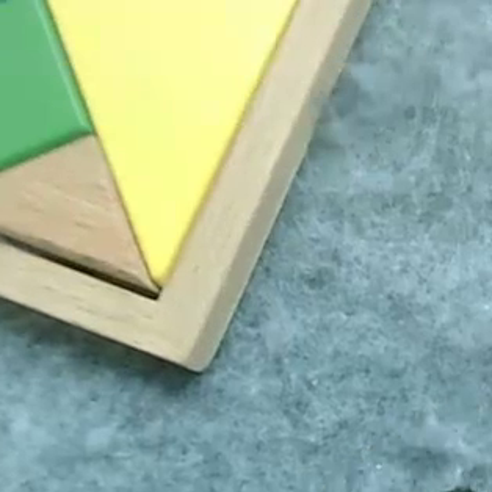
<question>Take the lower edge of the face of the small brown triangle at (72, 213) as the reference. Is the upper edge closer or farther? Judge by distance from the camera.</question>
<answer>farther</answer>
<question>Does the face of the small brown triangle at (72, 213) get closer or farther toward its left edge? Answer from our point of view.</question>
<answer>farther</answer>
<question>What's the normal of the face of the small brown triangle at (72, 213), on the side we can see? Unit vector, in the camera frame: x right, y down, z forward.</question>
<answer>x=-0.34, y=-0.29, z=-0.89</answer>
